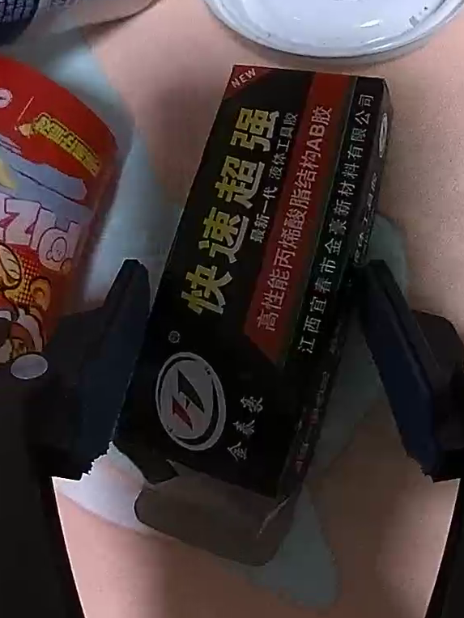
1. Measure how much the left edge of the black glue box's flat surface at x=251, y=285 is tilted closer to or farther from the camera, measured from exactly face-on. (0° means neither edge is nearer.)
19 deg farther from the camera
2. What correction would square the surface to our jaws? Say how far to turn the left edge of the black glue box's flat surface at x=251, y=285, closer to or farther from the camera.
turn it 19 deg closer to the camera
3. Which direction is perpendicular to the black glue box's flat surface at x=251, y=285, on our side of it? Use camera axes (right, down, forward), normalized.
x=-0.35, y=-0.08, z=-0.93
